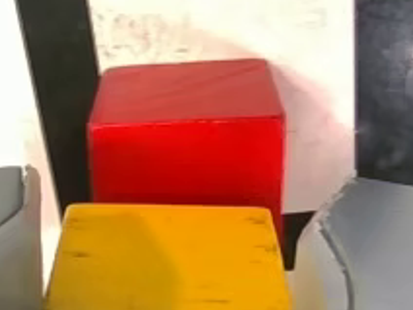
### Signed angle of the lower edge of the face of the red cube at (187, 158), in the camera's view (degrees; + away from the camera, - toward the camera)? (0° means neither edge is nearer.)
17

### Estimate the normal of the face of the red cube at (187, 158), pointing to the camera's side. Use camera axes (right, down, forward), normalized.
(0.01, 0.29, -0.96)

